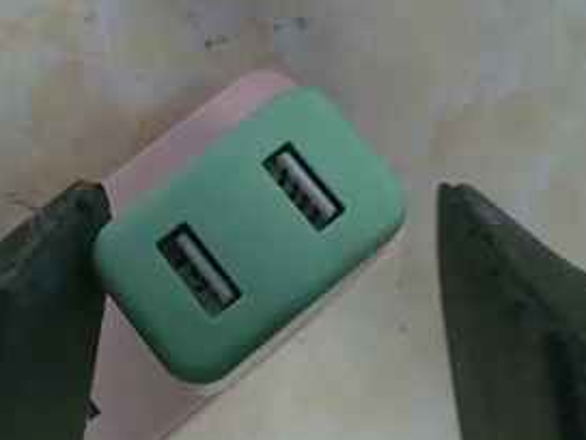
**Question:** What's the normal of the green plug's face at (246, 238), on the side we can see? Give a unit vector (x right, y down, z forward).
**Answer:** (0.01, 0.00, -1.00)

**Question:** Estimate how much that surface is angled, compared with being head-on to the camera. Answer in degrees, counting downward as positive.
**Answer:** 1

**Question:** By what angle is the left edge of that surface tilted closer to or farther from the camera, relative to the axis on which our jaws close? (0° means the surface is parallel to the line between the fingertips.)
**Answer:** Farther from the camera by 1 degree.

